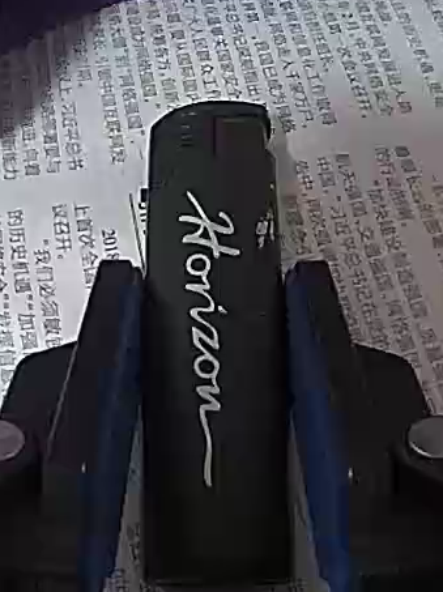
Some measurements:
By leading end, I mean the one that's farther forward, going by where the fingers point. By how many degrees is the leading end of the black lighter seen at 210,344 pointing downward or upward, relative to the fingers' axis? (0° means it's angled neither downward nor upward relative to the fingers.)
42 degrees upward
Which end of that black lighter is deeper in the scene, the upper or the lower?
The upper end
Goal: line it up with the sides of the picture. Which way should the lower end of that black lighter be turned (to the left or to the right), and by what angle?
Turn it 1 degree to the left
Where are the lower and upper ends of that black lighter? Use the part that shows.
213,585 and 208,101
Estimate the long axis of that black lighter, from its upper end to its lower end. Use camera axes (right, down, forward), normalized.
x=0.02, y=0.95, z=-0.30
